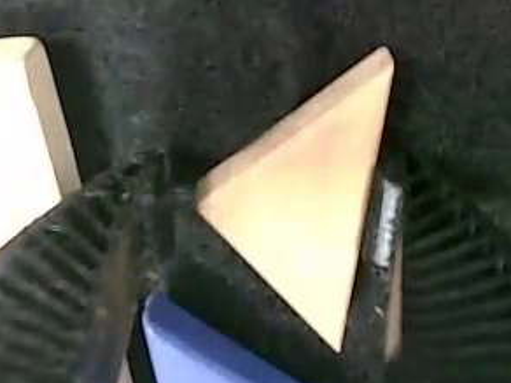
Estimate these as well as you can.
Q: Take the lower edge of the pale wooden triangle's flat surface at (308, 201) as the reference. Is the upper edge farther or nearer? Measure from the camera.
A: Nearer
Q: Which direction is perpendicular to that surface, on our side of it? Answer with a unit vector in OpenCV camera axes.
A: [-0.01, 0.56, -0.83]
